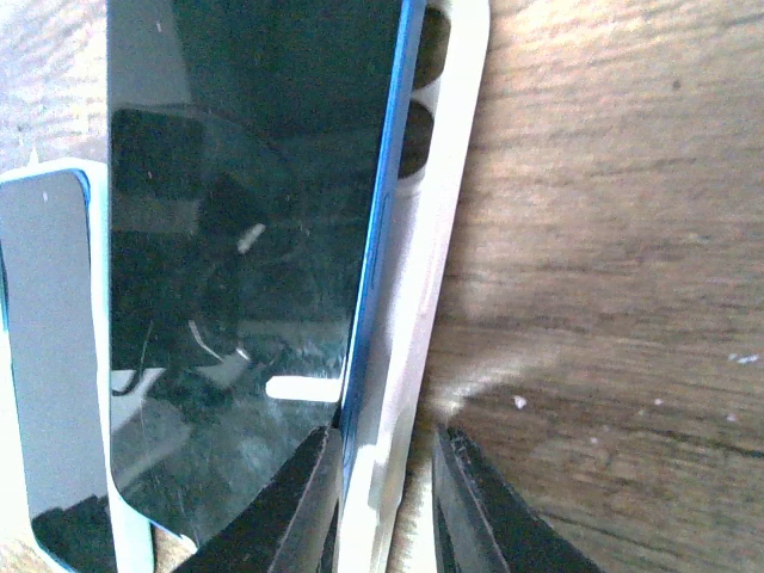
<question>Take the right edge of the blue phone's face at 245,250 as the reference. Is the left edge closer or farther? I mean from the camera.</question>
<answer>farther</answer>
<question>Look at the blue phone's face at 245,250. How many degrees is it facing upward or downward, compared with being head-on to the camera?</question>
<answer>5° down</answer>
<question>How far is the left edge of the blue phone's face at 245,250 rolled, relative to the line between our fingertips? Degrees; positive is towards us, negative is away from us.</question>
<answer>-29</answer>
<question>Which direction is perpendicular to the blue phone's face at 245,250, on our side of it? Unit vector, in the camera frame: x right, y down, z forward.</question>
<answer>[-0.49, 0.12, -0.86]</answer>
